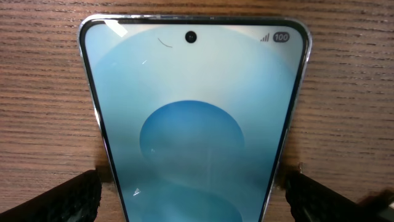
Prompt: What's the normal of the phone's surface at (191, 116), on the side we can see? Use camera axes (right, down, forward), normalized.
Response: x=-0.01, y=0.46, z=-0.89

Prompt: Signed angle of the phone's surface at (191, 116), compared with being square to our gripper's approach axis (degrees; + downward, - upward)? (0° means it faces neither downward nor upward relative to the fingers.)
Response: 2

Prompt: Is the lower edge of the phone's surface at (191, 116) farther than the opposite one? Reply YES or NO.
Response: YES

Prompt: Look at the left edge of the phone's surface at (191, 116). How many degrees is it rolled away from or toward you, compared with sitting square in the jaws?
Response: 0 degrees

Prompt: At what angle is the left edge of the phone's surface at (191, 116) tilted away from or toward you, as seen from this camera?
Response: away by 2 degrees

